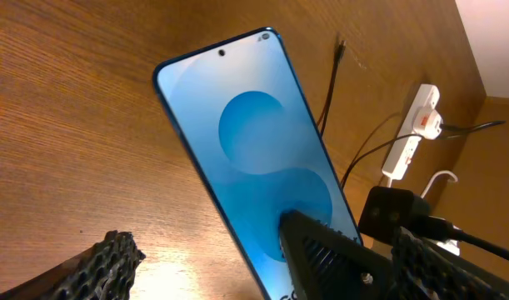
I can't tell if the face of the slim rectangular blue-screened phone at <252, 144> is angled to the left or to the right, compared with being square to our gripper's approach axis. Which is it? right
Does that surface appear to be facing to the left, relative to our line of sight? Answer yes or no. no
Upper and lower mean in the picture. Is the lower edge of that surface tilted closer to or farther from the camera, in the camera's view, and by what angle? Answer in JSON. {"direction": "farther", "degrees": 1}
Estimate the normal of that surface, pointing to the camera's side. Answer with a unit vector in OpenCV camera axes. (0.40, 0.03, -0.92)
